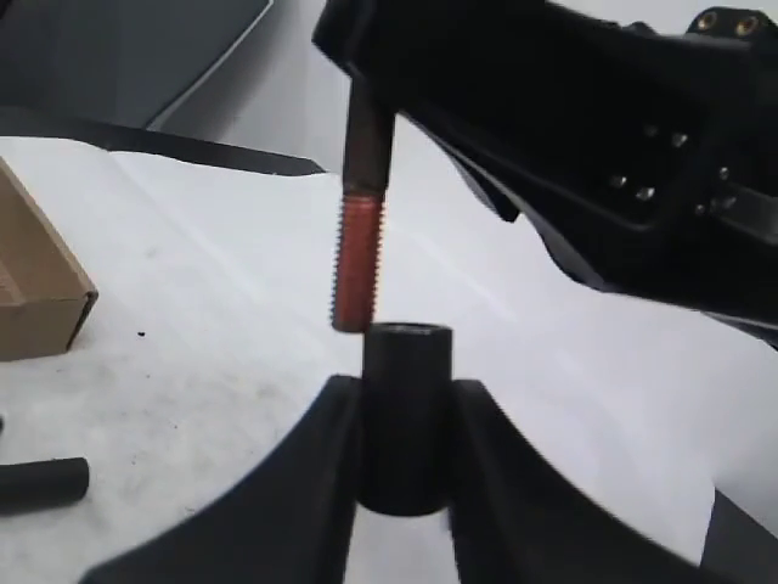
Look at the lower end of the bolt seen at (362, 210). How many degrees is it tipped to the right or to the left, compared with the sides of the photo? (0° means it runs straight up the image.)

6° to the left

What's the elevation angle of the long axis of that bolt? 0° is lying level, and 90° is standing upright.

62°

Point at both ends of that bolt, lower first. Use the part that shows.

(349, 332) and (375, 83)

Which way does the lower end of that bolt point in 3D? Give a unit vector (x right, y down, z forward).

x=-0.11, y=0.98, z=0.16

